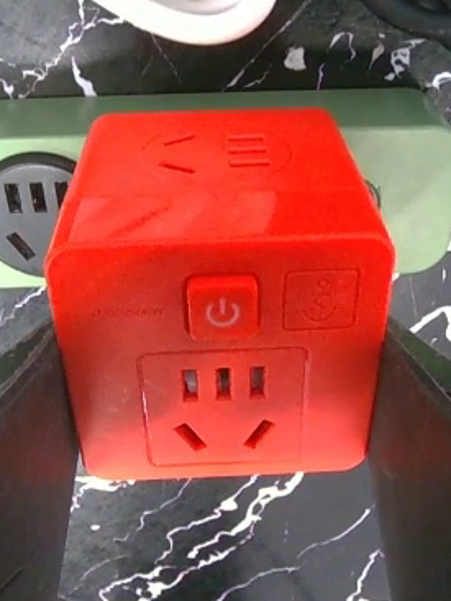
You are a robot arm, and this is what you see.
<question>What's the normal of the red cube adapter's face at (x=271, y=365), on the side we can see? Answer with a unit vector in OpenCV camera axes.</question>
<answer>x=0.05, y=0.59, z=-0.81</answer>
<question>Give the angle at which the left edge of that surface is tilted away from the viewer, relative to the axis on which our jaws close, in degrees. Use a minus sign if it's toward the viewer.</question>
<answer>-3</answer>
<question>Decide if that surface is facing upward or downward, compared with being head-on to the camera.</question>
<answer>Down.</answer>
